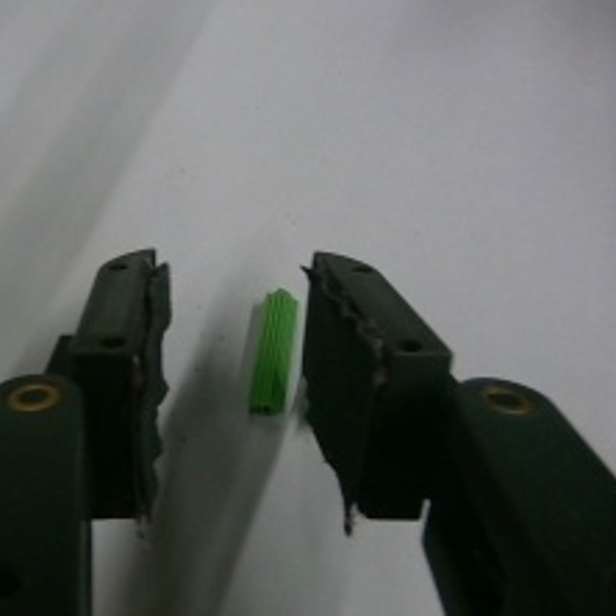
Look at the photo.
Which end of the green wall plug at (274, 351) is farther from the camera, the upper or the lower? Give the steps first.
Ends: upper (283, 289); lower (265, 414)
Axis, lower to upper (right, down, forward): [0.10, -0.88, 0.47]
Result: Upper.
